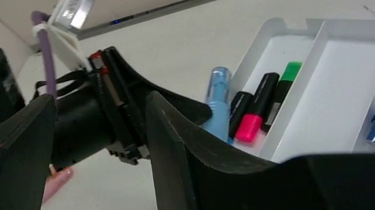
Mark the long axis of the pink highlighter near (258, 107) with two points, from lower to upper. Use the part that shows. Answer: (243, 143) and (273, 72)
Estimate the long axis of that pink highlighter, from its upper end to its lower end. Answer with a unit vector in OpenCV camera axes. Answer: x=-0.44, y=0.82, z=-0.37
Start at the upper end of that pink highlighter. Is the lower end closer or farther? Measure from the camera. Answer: closer
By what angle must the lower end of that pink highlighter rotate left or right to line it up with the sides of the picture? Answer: turn it right by 23 degrees
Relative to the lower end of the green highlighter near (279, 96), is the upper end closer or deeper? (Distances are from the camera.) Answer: deeper
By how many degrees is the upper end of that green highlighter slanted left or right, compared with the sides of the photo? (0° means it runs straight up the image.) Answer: right by 23 degrees
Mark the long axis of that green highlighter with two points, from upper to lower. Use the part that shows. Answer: (295, 60) and (264, 131)
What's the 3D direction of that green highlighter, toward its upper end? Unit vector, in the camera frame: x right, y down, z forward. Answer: x=0.45, y=-0.82, z=0.36
